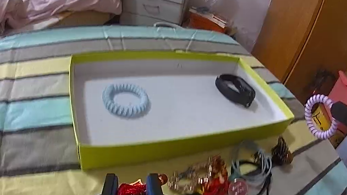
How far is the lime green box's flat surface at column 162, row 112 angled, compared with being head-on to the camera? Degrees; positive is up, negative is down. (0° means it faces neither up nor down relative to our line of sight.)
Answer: 47
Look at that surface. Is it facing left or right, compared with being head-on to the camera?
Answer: Right
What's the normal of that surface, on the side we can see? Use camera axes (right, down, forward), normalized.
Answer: [0.25, -0.76, -0.60]
